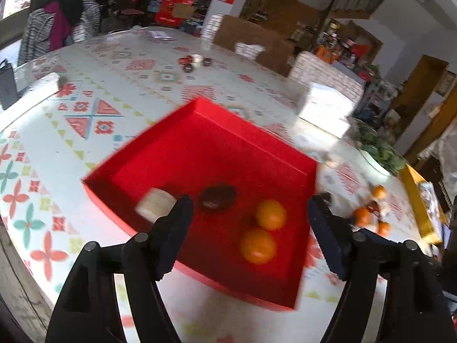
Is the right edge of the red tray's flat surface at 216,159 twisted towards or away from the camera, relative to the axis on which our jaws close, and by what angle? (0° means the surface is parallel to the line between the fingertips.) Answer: 22° away
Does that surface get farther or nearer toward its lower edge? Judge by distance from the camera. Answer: nearer
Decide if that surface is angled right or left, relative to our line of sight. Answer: right
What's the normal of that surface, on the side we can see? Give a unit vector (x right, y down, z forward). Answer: x=0.30, y=-0.61, z=-0.73
